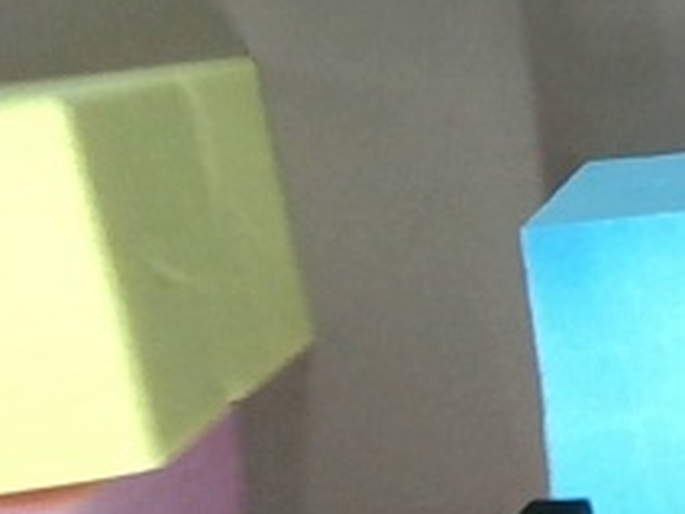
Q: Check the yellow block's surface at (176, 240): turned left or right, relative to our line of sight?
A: Right.
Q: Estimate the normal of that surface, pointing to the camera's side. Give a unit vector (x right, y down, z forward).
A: x=0.91, y=-0.14, z=-0.38
